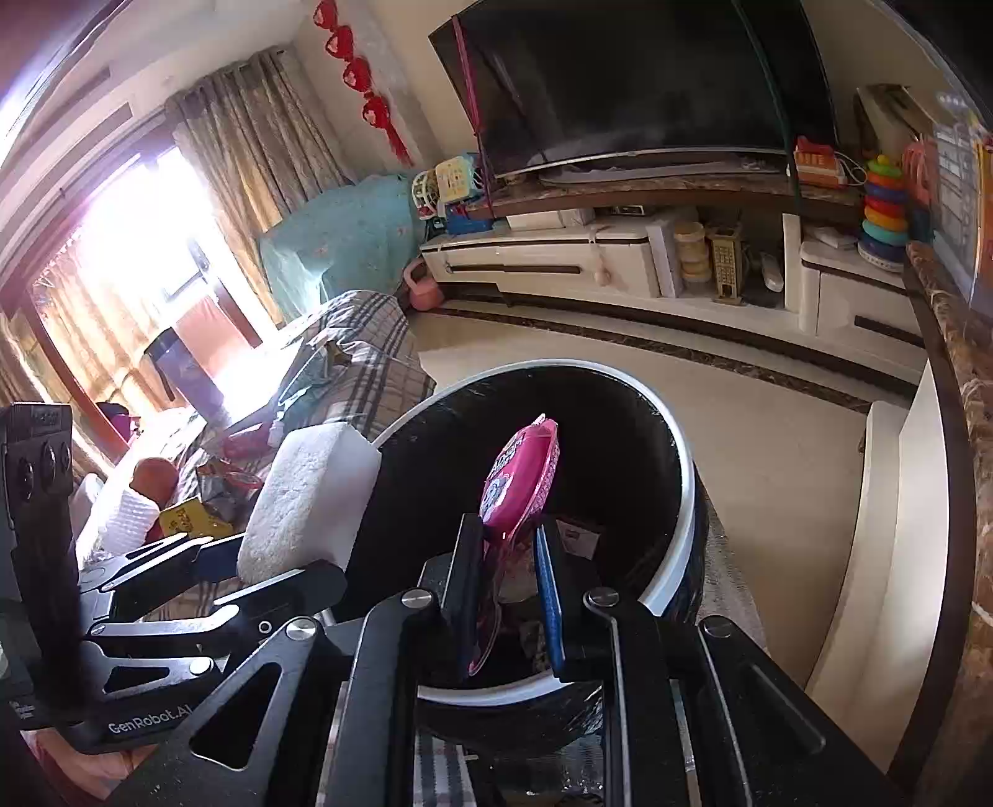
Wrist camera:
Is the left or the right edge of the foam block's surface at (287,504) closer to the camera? The right edge
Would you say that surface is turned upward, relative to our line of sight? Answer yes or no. Yes
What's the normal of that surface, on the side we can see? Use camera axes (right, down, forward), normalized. [-0.36, -0.60, -0.71]
